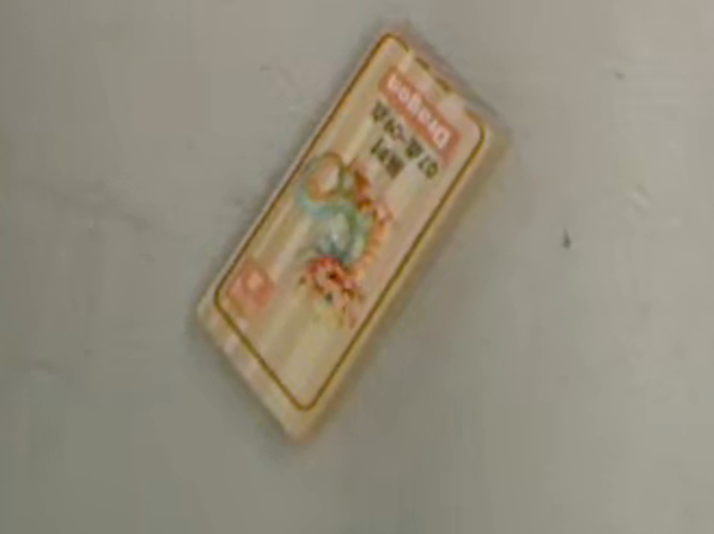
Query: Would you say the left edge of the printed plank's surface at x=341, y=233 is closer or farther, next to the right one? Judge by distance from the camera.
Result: farther
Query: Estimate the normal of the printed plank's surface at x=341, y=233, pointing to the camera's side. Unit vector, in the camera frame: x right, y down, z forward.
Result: x=-0.36, y=0.09, z=-0.93
